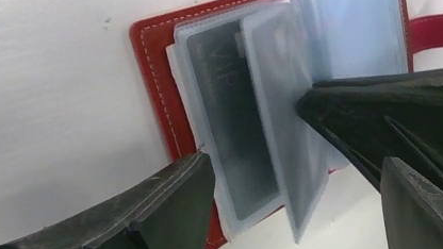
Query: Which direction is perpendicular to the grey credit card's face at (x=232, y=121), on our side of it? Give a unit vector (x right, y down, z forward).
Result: (0.54, 0.19, -0.82)
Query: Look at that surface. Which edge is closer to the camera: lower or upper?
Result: upper
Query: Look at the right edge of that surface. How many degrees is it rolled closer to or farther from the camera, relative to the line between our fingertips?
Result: 44° farther
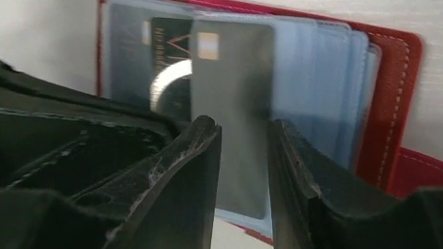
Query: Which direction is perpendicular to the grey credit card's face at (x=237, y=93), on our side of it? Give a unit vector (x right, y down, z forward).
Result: (-0.54, 0.24, -0.81)
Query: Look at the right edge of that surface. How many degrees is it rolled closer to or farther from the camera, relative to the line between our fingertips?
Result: 29° closer
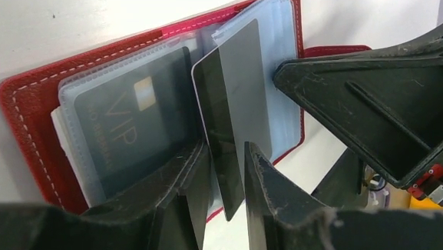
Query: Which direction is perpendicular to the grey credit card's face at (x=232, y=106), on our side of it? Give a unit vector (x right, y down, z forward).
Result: (0.81, 0.17, -0.56)
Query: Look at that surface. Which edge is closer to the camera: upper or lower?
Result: upper
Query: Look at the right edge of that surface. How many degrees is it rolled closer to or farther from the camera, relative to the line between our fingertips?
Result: 57° farther
